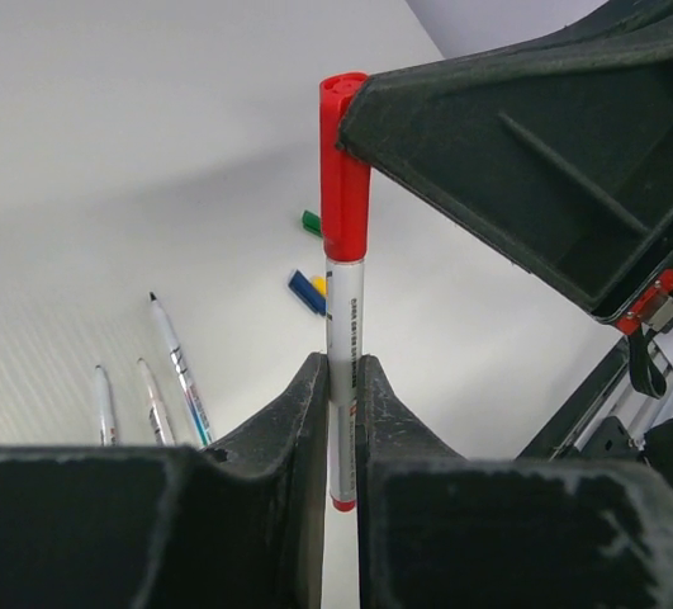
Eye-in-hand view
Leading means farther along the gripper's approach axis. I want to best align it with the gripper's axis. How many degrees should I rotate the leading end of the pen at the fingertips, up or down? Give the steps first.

Ends: upper (x=341, y=72); lower (x=344, y=510)
Axis, lower to upper (right, down, forward): (-0.01, -0.88, -0.48)
Fingers: (0.05, -0.76, 0.65)
Result: Turn it 69° down.

